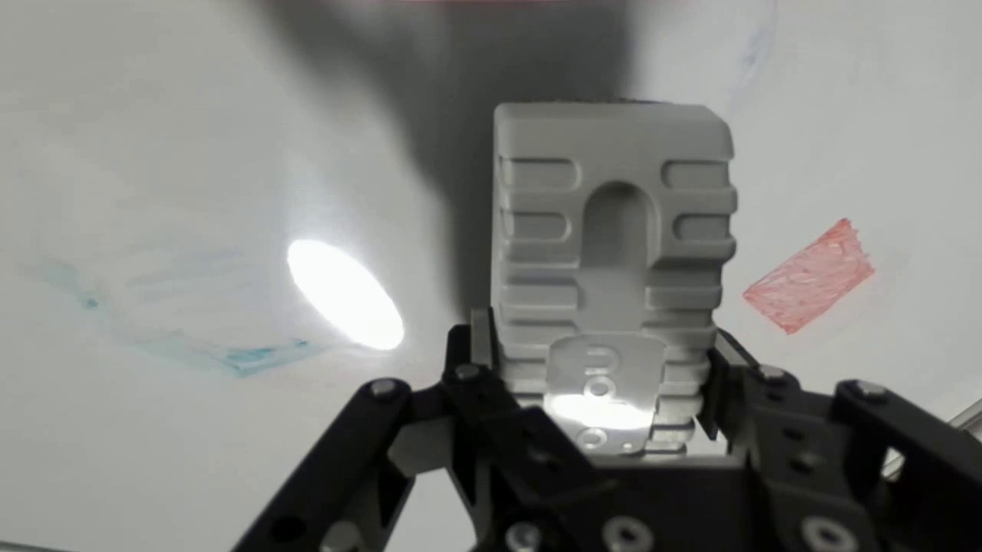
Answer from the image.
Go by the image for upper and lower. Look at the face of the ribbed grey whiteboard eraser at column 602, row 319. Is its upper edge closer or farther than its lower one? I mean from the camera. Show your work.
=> Normal (right, down, forward): x=0.06, y=0.33, z=-0.94
Result: Closer.
